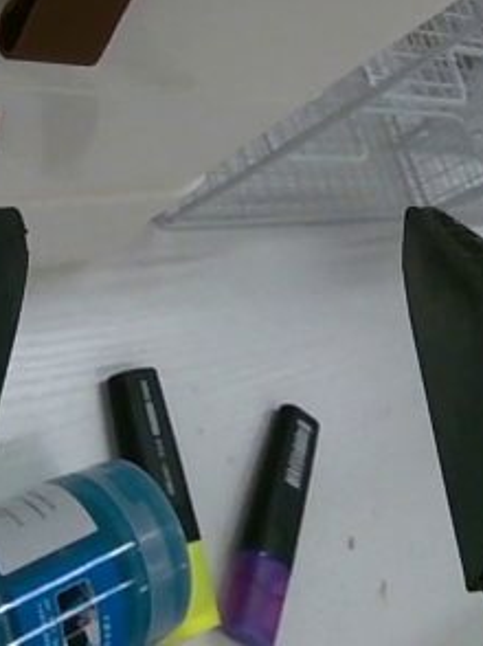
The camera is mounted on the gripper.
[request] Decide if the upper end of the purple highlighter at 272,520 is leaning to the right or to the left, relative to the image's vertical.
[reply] Right.
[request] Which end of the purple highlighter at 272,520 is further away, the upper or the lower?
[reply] Upper.
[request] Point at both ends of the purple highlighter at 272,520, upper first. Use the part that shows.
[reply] 299,407 and 242,644
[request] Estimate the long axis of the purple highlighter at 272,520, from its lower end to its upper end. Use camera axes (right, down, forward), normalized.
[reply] (0.26, -0.80, 0.54)
